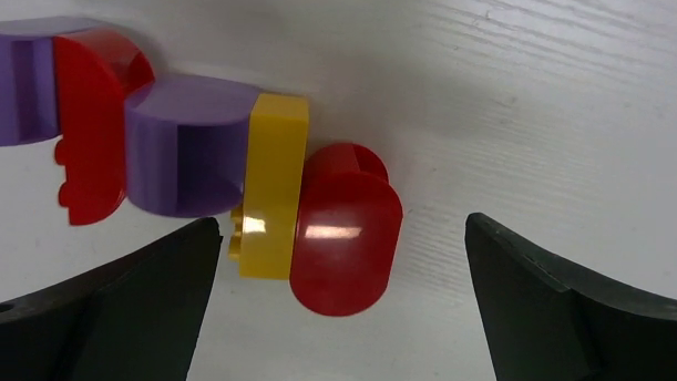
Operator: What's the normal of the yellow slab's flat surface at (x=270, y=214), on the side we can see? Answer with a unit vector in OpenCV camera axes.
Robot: (0.07, 0.47, -0.88)
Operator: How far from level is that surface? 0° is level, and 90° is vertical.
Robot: 13°.
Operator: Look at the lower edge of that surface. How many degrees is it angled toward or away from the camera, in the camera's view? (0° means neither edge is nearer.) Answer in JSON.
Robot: {"direction": "away", "degrees": 31}
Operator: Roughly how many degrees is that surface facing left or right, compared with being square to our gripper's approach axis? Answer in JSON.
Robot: {"direction": "right", "degrees": 7}
